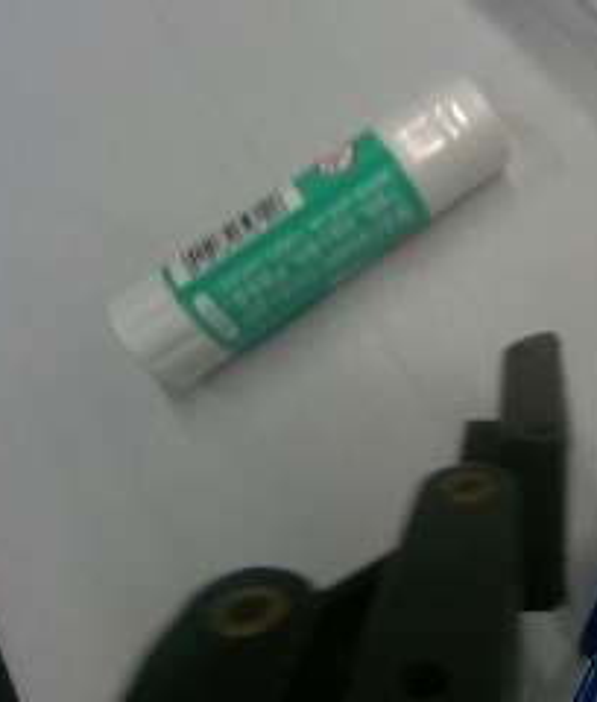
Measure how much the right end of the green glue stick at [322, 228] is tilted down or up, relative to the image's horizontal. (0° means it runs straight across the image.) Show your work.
Ends: right [490, 107]; left [140, 361]
Result: up by 36 degrees
